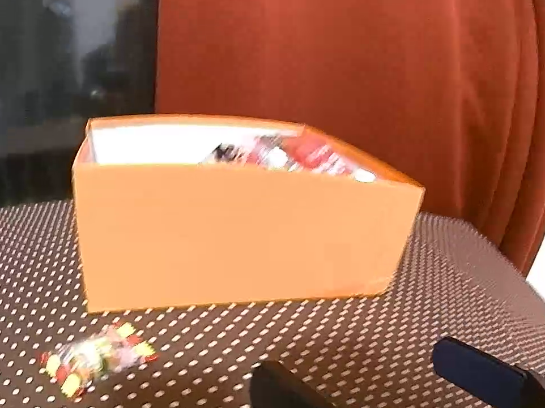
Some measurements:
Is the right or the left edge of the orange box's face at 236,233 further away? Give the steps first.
Normal (right, down, forward): x=0.39, y=0.41, z=-0.83
Result: The right edge.
